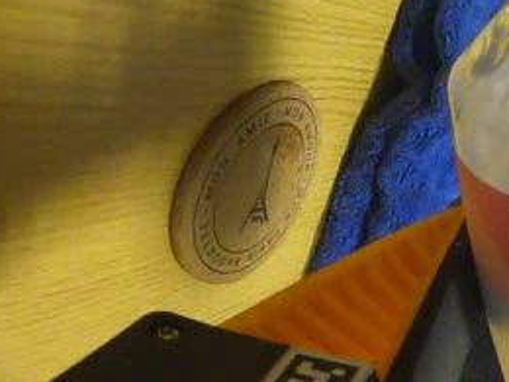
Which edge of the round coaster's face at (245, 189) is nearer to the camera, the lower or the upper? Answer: upper
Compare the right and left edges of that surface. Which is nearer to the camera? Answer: left
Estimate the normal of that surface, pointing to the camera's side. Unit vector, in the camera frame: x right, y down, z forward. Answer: [0.78, 0.37, -0.51]
